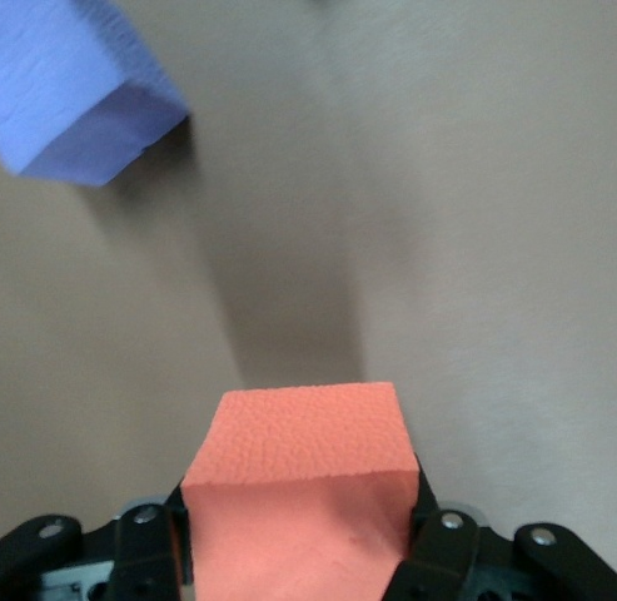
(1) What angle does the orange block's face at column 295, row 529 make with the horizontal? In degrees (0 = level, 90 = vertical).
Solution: 8 degrees
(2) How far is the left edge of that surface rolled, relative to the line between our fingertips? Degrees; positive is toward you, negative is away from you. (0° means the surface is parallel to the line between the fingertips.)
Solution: 1
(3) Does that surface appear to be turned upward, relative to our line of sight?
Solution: no
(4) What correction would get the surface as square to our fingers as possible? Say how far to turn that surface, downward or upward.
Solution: turn it up by 6 degrees
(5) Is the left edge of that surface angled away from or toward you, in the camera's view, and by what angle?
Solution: away by 5 degrees
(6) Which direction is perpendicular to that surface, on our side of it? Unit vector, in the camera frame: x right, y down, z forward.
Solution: [-0.05, 0.18, -0.98]
